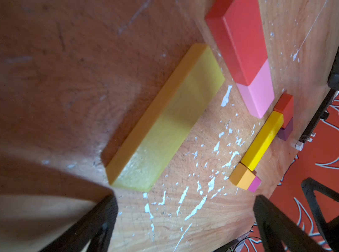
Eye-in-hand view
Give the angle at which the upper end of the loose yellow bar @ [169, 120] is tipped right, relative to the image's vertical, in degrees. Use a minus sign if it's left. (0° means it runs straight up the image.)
35

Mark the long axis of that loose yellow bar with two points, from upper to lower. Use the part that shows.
[216, 53] and [119, 191]

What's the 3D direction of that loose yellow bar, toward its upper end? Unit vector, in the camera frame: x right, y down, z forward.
[0.60, -0.80, -0.02]

